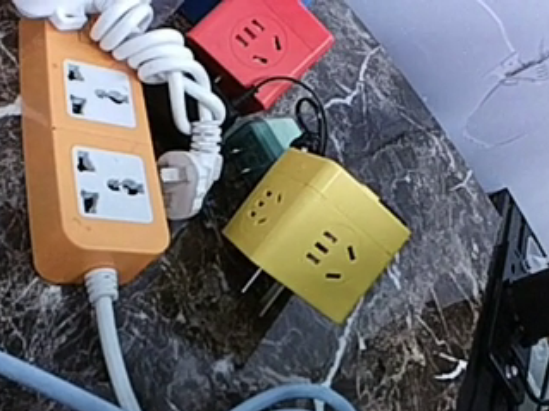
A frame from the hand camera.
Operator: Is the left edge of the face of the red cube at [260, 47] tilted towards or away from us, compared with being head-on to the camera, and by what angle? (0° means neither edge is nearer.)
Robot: Towards by 17 degrees.
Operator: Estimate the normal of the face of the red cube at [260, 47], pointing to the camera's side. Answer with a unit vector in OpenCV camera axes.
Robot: (0.31, 0.01, -0.95)
